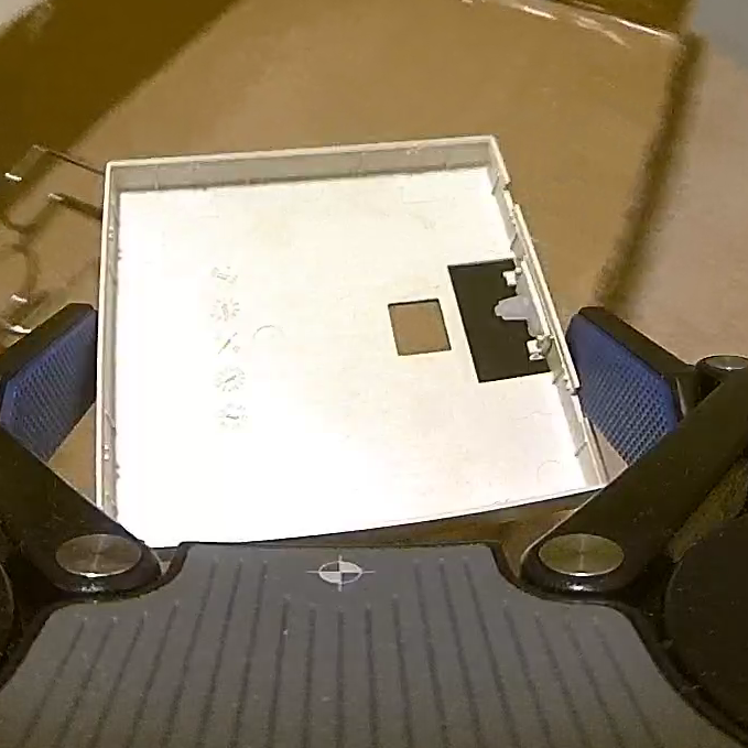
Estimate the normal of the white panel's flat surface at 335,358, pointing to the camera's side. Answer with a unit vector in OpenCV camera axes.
(0.08, -0.42, -0.90)
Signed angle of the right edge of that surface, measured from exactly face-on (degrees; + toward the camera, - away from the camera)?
-3
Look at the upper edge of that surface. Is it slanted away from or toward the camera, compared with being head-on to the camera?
Away
